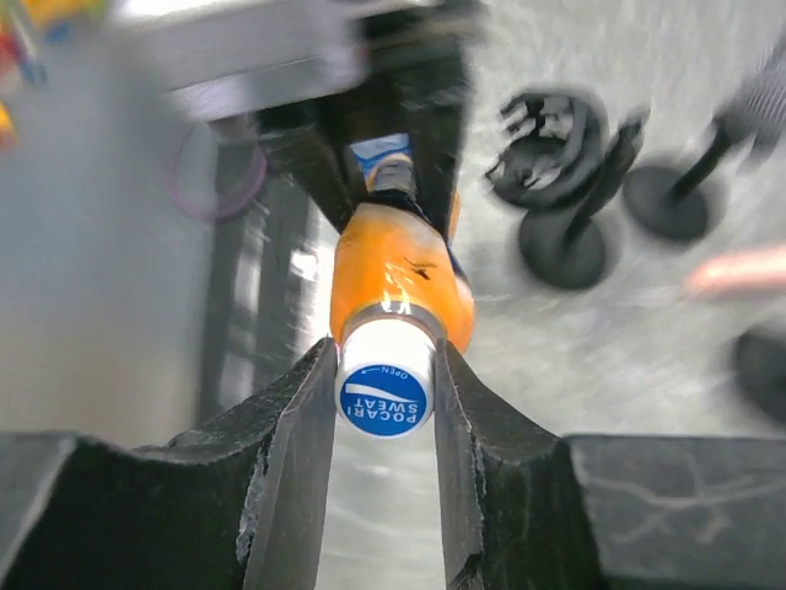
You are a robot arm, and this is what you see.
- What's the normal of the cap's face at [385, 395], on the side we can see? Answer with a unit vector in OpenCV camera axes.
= (-0.08, 0.38, -0.92)
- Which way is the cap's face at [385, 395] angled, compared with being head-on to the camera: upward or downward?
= down
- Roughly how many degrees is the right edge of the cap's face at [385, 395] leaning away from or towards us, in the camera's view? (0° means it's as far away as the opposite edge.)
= 6 degrees towards
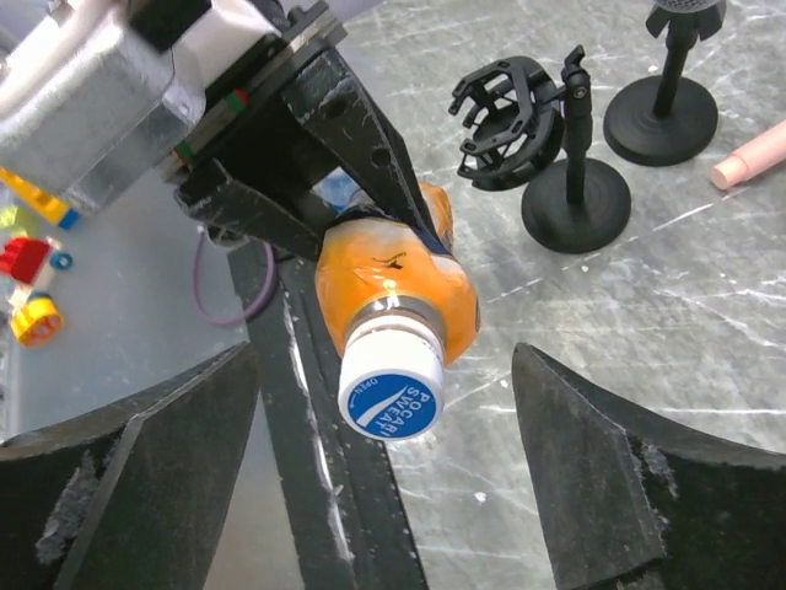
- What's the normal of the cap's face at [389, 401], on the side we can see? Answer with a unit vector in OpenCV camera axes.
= (-0.02, 0.48, -0.88)
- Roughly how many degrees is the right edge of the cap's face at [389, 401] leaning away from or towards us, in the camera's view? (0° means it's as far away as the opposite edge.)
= 2 degrees towards
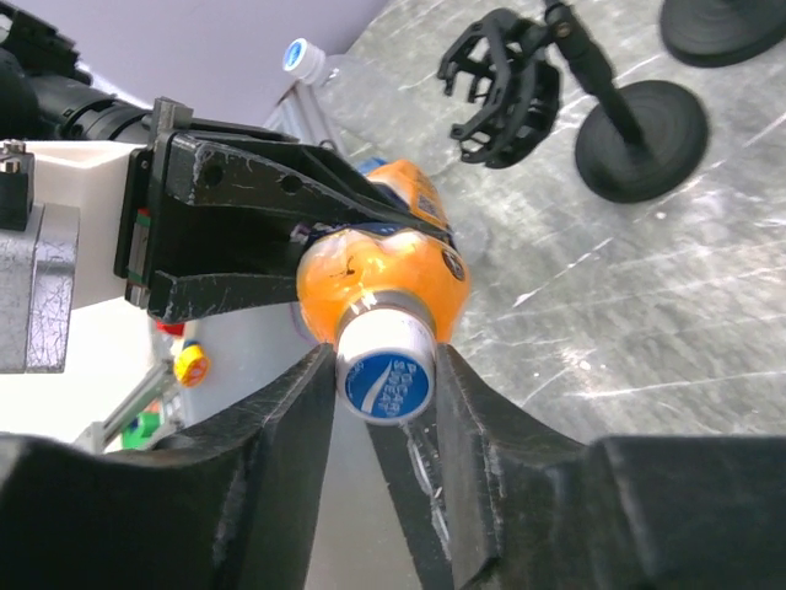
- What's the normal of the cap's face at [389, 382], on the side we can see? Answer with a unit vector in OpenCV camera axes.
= (0.03, 0.38, -0.92)
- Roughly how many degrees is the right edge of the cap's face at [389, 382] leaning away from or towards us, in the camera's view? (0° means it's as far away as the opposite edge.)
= 2 degrees away
